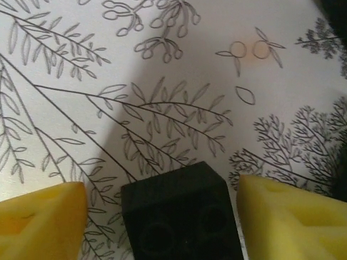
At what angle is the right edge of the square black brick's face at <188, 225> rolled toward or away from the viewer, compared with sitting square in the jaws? away by 9°
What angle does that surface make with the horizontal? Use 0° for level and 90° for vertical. 4°
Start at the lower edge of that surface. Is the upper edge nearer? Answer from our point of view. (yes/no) yes
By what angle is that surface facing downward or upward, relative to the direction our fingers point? up by 26°
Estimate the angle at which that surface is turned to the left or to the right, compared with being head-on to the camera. right by 15°
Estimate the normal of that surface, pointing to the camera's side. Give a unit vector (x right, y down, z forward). (0.20, 0.13, -0.97)
